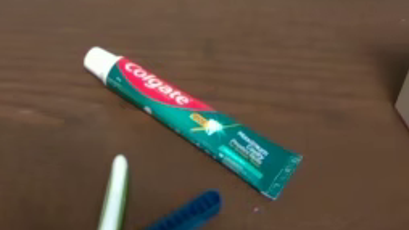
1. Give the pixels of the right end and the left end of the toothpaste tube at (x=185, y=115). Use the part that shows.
(x=289, y=180) and (x=87, y=53)
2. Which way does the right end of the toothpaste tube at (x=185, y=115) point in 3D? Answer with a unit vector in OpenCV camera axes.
(0.83, 0.50, -0.26)
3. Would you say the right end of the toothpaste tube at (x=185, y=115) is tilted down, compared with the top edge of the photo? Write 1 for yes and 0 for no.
1
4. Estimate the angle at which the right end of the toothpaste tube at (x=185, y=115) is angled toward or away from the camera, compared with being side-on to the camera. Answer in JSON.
{"direction": "toward", "degrees": 18}
